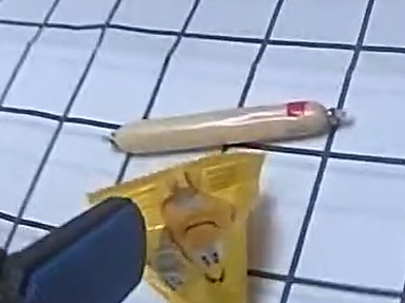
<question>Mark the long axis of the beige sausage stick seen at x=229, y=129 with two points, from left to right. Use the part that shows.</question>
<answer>x=110, y=141 and x=349, y=116</answer>
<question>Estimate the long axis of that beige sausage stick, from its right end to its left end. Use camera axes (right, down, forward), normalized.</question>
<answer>x=-0.92, y=0.09, z=0.37</answer>
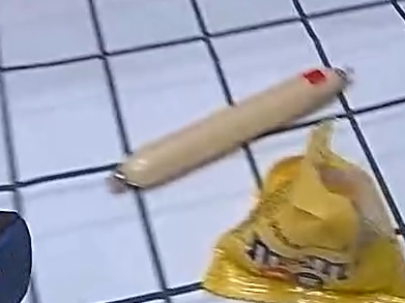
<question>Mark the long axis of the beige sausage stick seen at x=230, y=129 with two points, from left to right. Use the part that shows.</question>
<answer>x=111, y=184 and x=348, y=73</answer>
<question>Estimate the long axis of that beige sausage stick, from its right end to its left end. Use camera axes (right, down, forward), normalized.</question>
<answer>x=-0.87, y=0.41, z=-0.27</answer>
